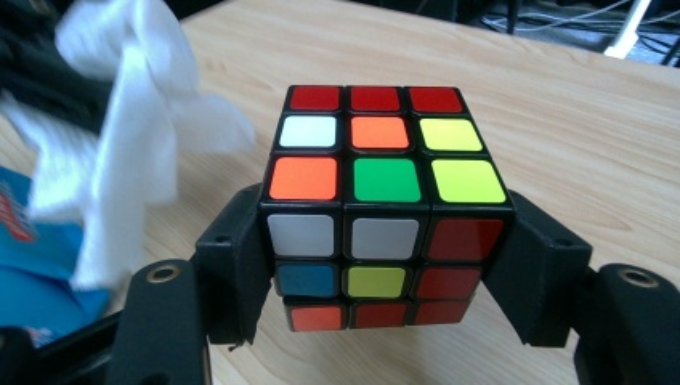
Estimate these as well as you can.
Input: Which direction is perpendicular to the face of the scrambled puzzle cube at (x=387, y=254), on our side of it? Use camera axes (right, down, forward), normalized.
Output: (0.01, 0.62, -0.79)
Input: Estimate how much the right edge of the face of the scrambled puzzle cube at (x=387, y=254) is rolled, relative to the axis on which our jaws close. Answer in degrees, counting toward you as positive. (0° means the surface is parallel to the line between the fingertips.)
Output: 0
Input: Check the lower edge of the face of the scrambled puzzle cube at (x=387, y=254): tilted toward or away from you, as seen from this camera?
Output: Away from me.
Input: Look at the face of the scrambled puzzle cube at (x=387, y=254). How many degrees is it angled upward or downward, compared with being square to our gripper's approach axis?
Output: Downward by 20 deg.
